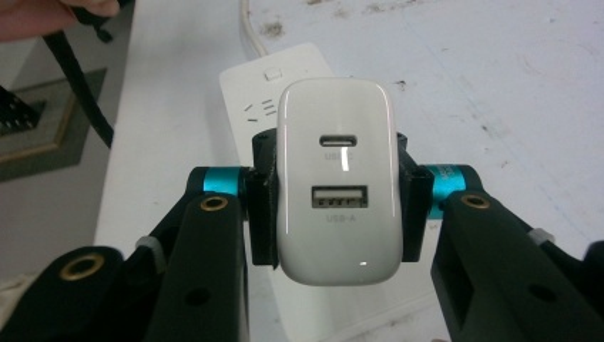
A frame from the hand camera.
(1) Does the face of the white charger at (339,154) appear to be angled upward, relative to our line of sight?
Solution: Yes.
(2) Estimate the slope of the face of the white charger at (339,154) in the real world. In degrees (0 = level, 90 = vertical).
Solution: 19°.
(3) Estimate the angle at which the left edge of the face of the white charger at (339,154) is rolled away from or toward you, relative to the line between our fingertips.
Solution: Away by 5°.
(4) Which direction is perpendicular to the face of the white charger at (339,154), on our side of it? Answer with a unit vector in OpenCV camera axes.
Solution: (-0.08, -0.26, -0.96)
